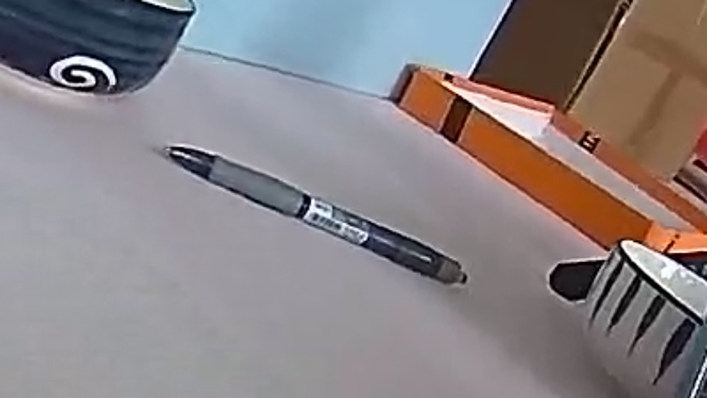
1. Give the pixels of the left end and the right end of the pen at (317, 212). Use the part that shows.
(167, 149) and (466, 278)
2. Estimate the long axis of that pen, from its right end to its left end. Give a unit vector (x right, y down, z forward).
x=-0.84, y=-0.36, z=-0.40
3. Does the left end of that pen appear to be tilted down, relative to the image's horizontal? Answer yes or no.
No
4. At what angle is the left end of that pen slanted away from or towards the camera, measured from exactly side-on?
23° towards the camera
